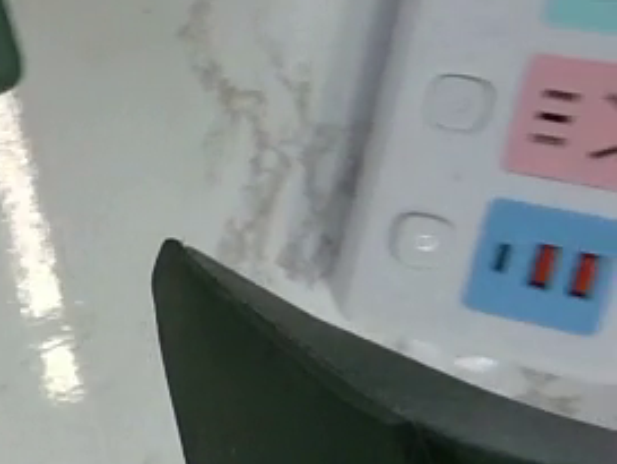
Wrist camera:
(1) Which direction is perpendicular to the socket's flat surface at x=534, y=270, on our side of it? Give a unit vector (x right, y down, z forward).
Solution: [0.00, 0.21, -0.98]
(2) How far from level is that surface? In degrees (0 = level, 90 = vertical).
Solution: 33 degrees
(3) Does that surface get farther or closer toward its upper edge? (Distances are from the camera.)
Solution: closer
